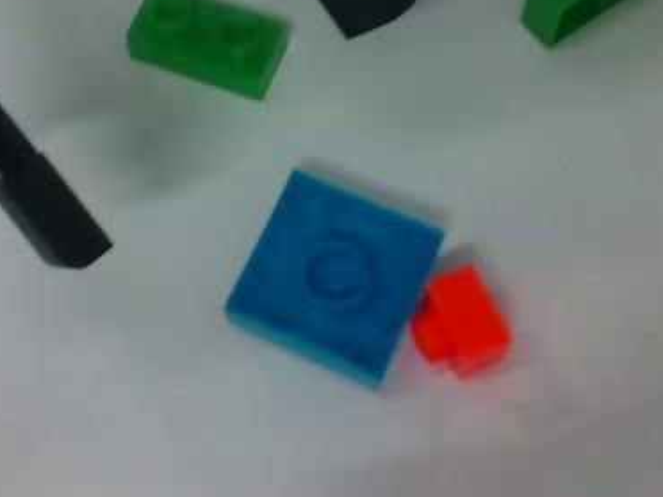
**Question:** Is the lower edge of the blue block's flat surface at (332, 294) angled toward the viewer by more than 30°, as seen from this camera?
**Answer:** no

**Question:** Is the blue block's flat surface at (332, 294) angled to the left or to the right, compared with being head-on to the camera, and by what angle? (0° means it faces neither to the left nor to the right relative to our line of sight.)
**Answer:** 3° right

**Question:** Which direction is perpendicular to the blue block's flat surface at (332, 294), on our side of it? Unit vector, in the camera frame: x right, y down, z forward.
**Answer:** (0.05, -0.35, -0.94)

